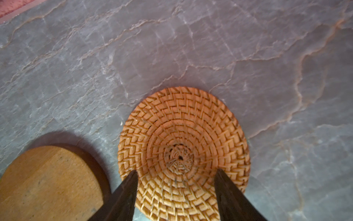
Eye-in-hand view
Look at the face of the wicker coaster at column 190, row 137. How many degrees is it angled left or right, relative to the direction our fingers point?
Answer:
Left by 8°.
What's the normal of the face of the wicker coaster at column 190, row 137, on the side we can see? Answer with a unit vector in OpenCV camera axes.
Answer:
[-0.10, -0.03, -0.99]
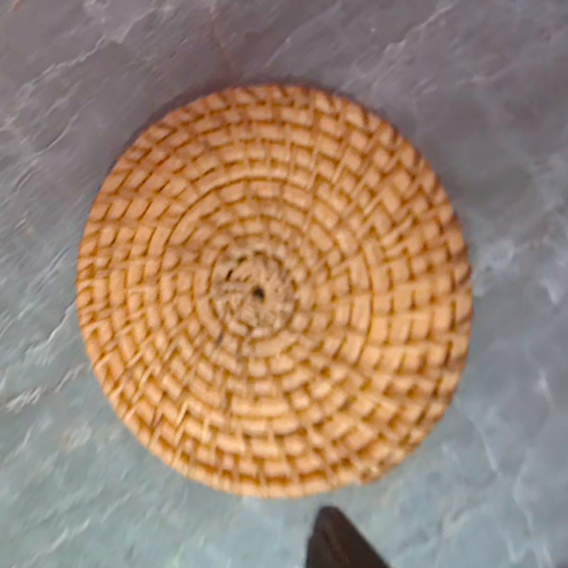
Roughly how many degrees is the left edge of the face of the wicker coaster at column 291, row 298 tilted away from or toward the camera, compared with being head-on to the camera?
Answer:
0°.
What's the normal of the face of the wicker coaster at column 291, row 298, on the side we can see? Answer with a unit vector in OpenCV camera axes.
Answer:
[0.00, 0.03, -1.00]
